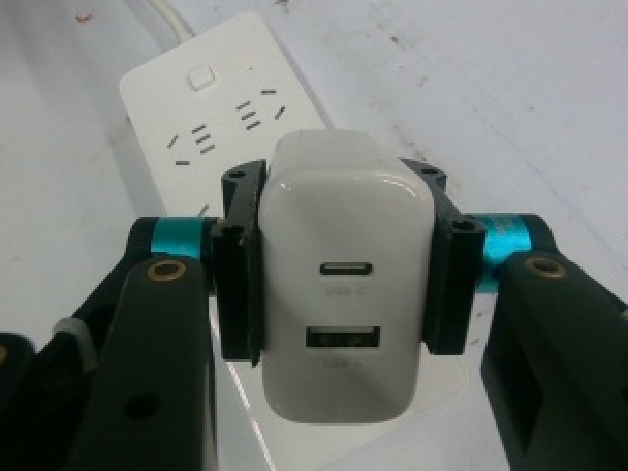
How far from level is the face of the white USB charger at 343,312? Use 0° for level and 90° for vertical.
38°

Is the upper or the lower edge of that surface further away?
the lower edge

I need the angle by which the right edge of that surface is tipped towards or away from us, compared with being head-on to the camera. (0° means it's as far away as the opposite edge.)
4° away from us

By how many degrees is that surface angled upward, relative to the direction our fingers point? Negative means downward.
-1

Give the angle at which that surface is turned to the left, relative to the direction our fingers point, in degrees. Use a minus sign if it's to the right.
3

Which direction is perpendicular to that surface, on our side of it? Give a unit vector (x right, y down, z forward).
x=0.00, y=0.36, z=-0.93

